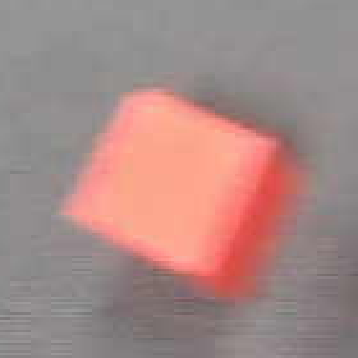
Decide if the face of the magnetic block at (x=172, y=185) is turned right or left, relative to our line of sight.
left
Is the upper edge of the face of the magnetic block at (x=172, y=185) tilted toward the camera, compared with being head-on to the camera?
no
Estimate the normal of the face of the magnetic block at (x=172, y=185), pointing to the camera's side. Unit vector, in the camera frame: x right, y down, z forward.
x=-0.31, y=-0.32, z=-0.89
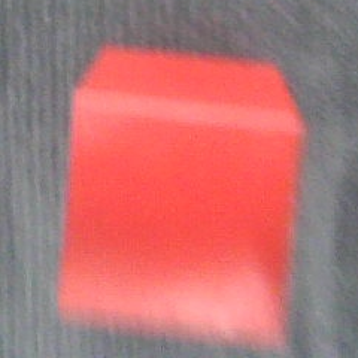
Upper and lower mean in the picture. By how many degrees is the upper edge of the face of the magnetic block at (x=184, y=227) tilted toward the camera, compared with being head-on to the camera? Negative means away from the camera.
20
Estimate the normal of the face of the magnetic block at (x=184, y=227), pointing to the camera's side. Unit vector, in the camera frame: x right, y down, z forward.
x=-0.04, y=0.29, z=-0.96
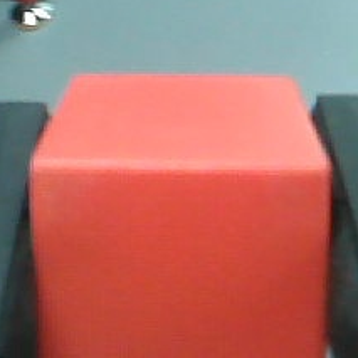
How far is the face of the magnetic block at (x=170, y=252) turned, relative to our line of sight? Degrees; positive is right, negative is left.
2
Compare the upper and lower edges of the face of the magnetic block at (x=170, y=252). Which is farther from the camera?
lower
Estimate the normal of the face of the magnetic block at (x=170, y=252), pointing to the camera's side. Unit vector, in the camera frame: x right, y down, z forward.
x=0.03, y=0.48, z=-0.88
